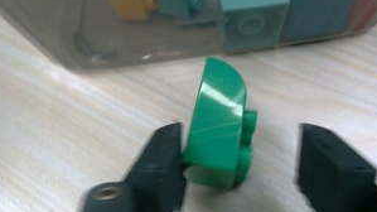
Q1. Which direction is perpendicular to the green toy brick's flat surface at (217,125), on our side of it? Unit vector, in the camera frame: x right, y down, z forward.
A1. [-0.12, -0.47, -0.88]

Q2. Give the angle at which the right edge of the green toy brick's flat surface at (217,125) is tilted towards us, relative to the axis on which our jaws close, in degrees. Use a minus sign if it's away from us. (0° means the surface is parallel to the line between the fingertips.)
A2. 2

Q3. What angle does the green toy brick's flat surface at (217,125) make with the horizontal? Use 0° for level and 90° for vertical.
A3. 2 degrees

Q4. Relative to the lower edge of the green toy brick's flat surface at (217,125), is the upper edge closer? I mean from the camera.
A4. no

